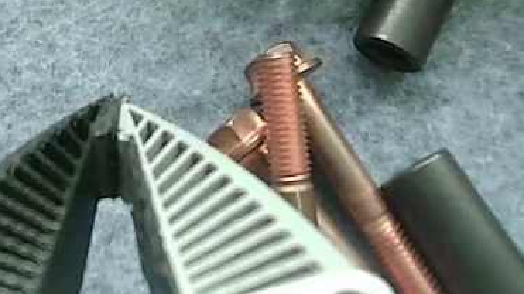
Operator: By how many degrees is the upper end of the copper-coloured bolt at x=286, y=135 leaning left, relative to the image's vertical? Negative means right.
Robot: 9
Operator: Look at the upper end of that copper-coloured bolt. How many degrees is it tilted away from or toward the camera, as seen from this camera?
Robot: 4 degrees toward the camera
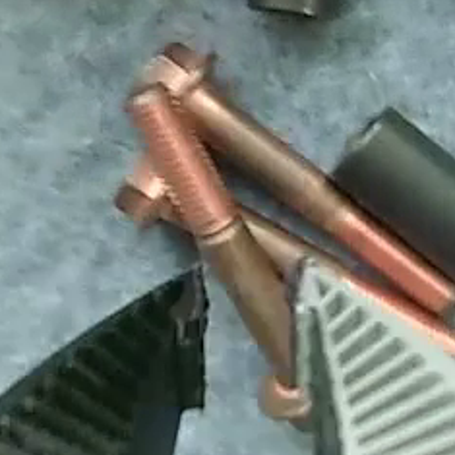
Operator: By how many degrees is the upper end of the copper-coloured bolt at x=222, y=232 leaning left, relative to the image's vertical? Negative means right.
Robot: 29
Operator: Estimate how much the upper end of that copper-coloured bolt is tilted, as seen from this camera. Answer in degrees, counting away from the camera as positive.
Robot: -21
